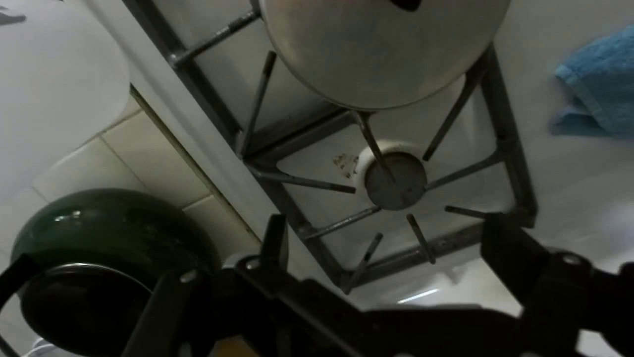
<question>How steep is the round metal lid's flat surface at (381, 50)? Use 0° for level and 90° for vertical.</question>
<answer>4 degrees</answer>
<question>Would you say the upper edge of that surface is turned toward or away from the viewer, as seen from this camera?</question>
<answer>Toward</answer>
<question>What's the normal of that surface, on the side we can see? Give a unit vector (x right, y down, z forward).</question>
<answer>(0.06, 0.53, -0.85)</answer>
